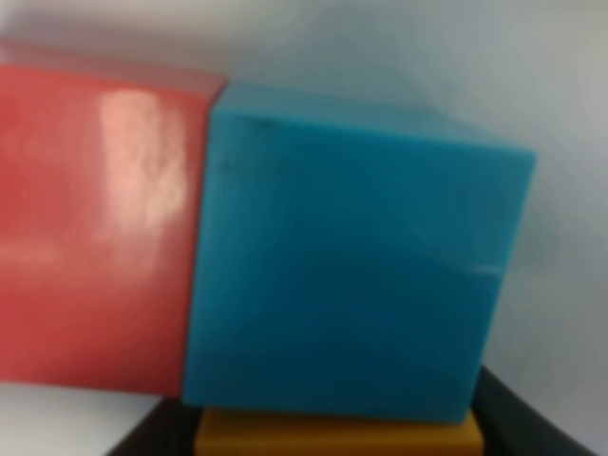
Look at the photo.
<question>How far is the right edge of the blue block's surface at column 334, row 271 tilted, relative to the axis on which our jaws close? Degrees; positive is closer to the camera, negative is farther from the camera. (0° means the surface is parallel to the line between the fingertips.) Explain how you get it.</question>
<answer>Normal (right, down, forward): [0.01, 0.31, -0.95]
Line between the fingertips: [1.00, 0.01, 0.03]
Result: 1</answer>
